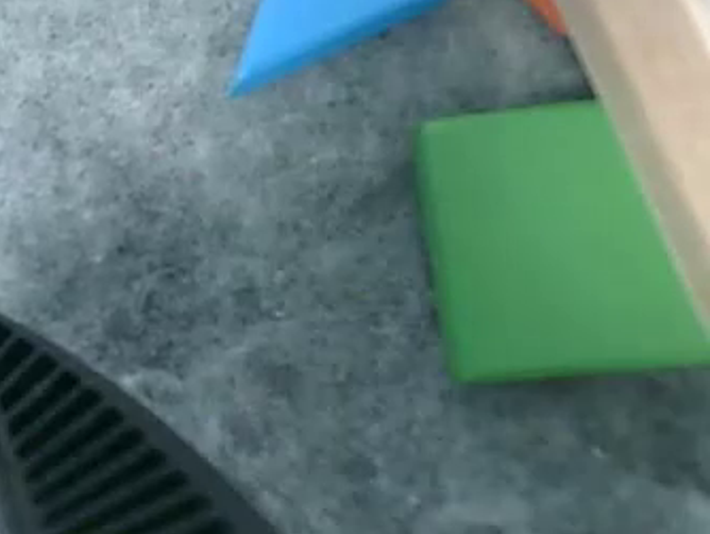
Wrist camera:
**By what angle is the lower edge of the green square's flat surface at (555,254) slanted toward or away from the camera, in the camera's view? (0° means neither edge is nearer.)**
Toward by 2 degrees

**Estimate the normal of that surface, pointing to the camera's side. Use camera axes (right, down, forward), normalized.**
(0.05, -0.02, -1.00)

